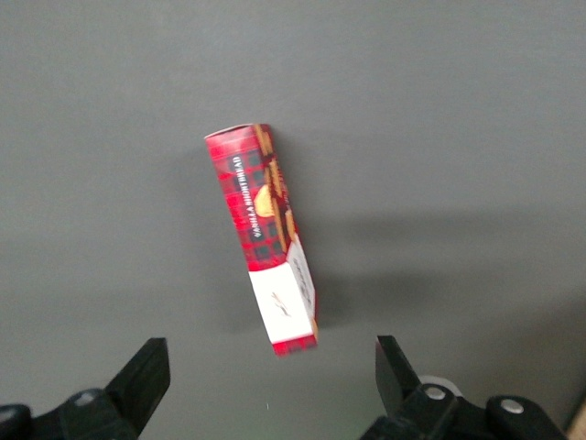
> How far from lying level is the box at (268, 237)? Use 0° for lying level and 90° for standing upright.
1 deg
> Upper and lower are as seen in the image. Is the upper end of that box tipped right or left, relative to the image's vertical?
left
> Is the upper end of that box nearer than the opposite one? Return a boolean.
true
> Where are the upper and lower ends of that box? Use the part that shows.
(233, 126) and (304, 349)
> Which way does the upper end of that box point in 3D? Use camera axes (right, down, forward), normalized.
(-0.28, -0.94, -0.21)
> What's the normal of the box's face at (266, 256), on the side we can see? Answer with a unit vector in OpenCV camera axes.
(0.04, 0.22, -0.98)
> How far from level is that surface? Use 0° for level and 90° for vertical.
4 deg
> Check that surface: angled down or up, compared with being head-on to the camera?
down
